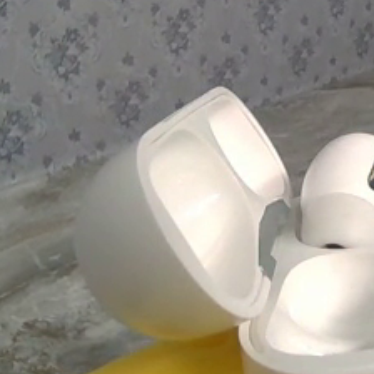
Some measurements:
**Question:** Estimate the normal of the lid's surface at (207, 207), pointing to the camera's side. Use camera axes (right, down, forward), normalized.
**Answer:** (0.66, -0.53, -0.52)

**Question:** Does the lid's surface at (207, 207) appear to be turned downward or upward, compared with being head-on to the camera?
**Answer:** up

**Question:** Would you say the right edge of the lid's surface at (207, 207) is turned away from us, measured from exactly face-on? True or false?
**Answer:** true

